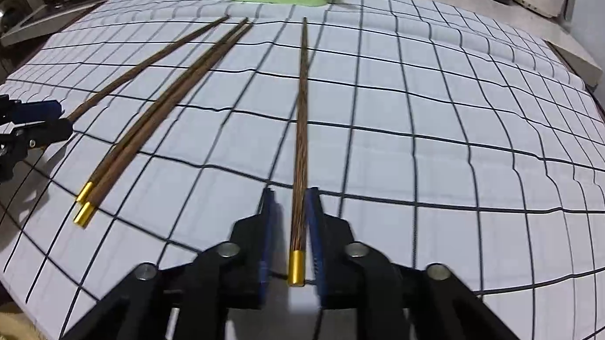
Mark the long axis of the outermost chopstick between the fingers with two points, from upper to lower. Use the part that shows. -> <304, 17> and <294, 286>
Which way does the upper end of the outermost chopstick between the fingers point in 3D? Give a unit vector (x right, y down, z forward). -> (0.03, -0.82, 0.58)
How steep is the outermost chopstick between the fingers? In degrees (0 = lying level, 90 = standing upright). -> 0 deg
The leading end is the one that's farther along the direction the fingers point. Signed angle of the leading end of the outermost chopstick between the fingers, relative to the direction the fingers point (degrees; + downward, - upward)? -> -32
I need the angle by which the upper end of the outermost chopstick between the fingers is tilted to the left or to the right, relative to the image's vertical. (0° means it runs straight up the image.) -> to the right by 2 deg
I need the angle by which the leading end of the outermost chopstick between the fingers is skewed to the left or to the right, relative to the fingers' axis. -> to the right by 4 deg
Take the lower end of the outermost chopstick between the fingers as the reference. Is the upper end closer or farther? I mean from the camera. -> farther
